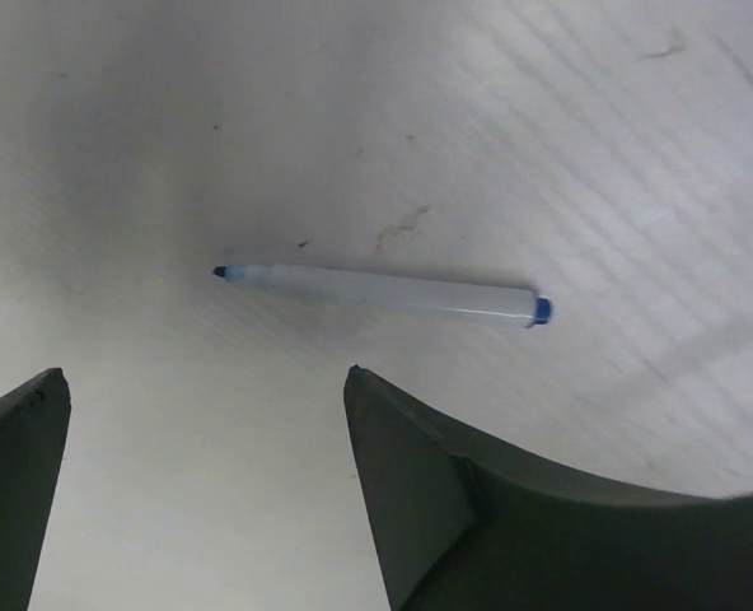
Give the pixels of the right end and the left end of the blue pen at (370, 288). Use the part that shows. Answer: (551, 310) and (214, 270)
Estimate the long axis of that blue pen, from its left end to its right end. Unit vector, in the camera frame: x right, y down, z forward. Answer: x=0.98, y=0.13, z=0.17
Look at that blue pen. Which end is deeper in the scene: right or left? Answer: Right
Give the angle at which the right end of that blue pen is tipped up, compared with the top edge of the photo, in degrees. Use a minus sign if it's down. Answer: -7
